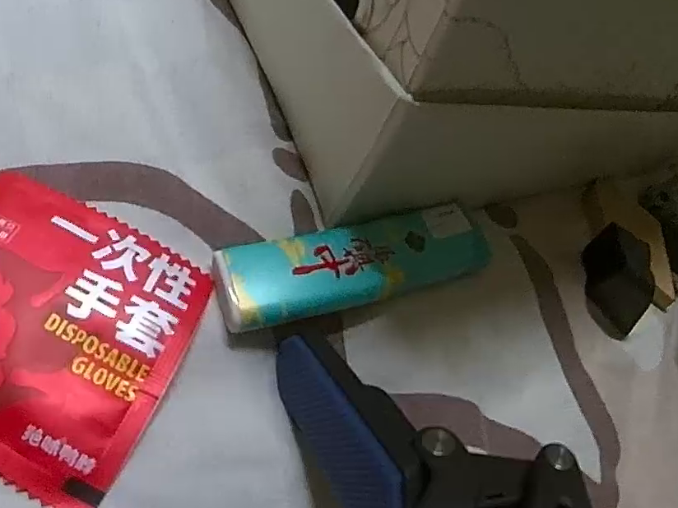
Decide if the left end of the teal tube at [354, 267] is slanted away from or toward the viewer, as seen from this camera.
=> Toward
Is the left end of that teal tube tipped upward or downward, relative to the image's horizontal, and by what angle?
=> Down by 14°
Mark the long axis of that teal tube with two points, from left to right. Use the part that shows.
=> [217, 297] and [487, 230]
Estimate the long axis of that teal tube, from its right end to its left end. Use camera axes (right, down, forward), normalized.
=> (-0.84, 0.17, -0.52)
